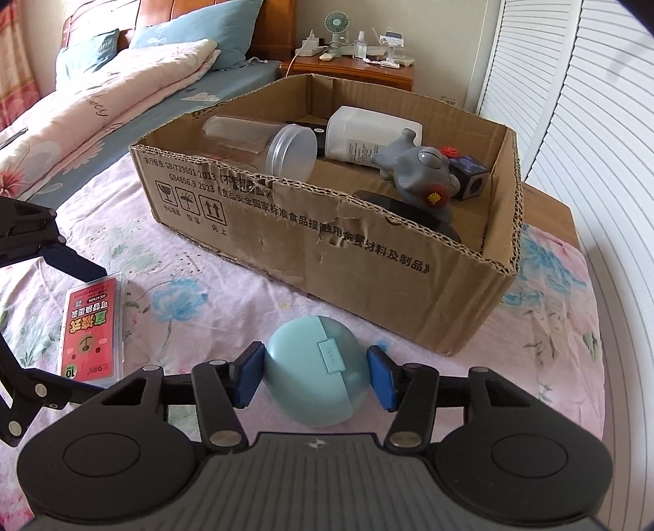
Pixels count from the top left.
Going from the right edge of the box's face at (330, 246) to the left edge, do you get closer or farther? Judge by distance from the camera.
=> Farther
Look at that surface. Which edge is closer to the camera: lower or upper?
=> The upper edge
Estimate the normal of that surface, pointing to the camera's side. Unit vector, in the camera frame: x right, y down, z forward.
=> (-0.47, 0.63, -0.62)
